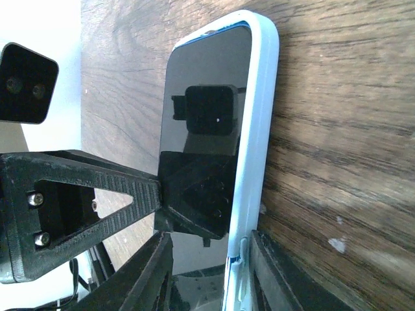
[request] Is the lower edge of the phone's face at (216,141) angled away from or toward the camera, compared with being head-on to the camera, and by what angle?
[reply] 3 degrees toward
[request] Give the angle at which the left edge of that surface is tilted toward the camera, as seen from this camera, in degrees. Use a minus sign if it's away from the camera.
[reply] -54
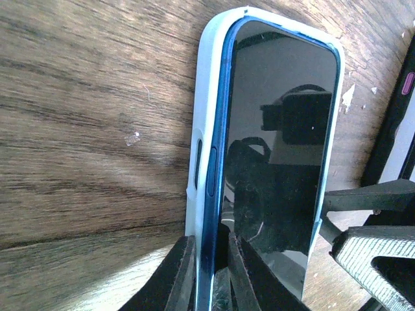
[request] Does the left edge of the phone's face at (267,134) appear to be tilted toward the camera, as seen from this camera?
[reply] yes
